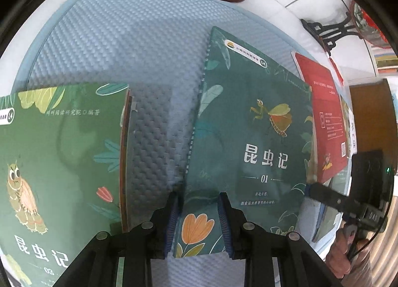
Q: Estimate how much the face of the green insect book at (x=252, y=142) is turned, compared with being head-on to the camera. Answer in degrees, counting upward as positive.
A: 3
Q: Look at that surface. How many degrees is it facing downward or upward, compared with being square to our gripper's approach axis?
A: 12° up.
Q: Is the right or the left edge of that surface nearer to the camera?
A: Left.
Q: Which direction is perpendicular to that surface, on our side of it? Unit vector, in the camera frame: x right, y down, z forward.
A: (0.35, -0.04, -0.94)
